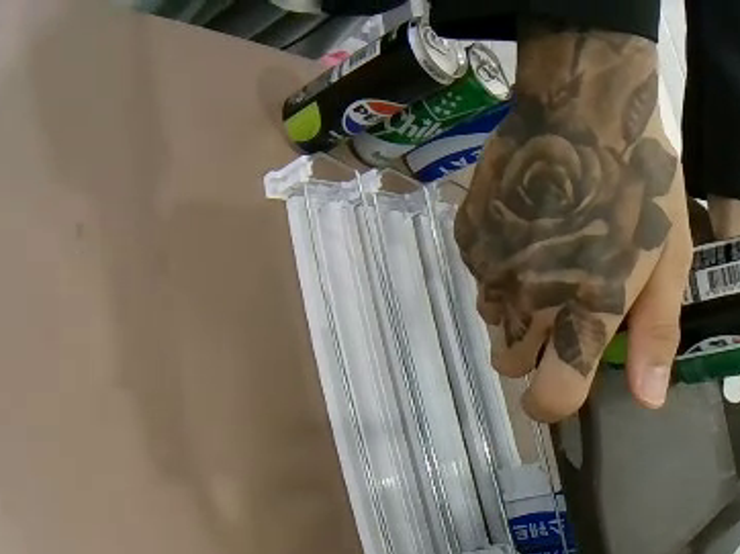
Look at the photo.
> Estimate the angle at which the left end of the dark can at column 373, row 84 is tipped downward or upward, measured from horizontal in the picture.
Down by 30 degrees
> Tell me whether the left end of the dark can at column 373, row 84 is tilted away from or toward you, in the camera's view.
Away
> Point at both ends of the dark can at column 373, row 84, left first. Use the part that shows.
column 289, row 136 and column 459, row 36
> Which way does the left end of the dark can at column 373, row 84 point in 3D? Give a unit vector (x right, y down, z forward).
[-0.73, 0.33, 0.60]
